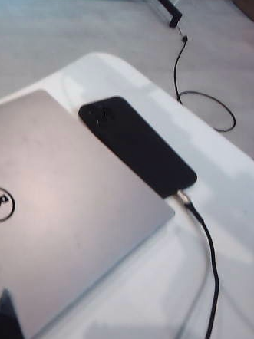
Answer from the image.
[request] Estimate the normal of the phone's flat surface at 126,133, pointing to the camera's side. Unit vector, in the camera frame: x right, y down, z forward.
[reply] x=0.33, y=-0.67, z=-0.67
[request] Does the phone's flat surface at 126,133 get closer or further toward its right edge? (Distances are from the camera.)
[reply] further
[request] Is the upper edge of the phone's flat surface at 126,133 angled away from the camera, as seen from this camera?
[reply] yes
